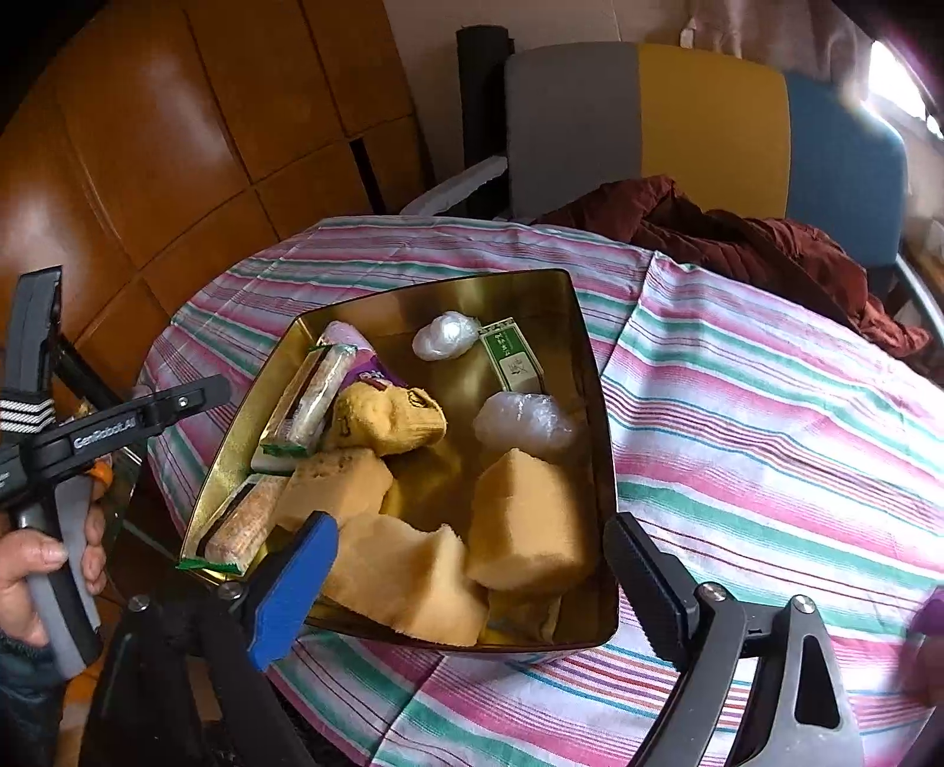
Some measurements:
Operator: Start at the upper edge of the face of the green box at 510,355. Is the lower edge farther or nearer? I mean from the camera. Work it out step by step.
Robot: Normal (right, down, forward): x=-0.27, y=-0.65, z=-0.71
Result: Nearer.
